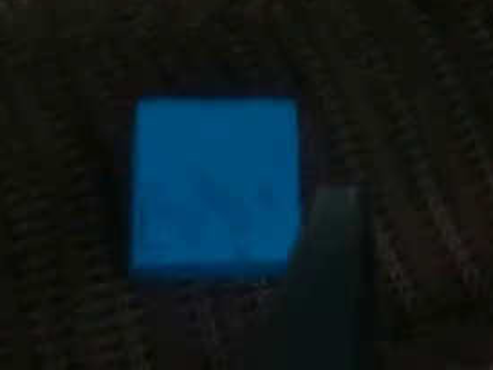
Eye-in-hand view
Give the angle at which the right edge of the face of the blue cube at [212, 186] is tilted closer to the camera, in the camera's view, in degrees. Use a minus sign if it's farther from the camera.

-7

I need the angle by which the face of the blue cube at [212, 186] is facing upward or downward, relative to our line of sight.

10 degrees upward

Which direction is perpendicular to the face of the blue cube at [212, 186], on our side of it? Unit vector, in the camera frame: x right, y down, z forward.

(0.14, -0.18, -0.97)

